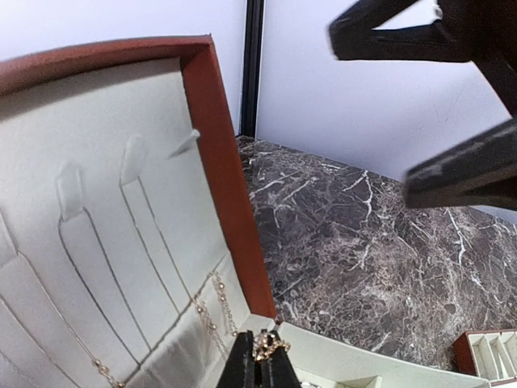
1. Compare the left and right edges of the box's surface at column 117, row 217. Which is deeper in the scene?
Right
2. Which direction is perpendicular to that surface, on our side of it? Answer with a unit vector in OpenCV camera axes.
(0.89, 0.04, -0.45)
